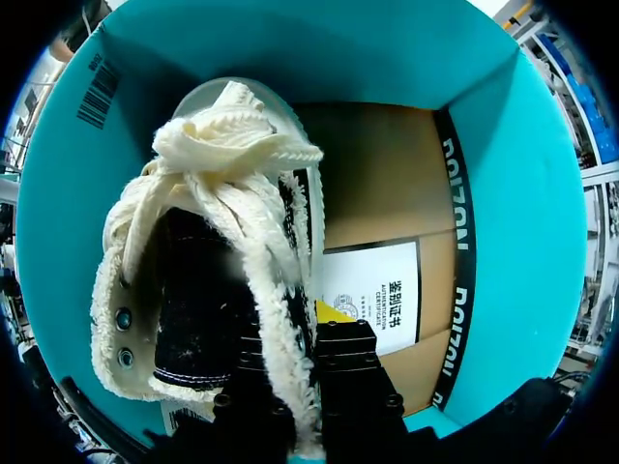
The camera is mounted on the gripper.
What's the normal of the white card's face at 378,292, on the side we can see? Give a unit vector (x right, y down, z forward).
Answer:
(0.05, -0.03, -1.00)
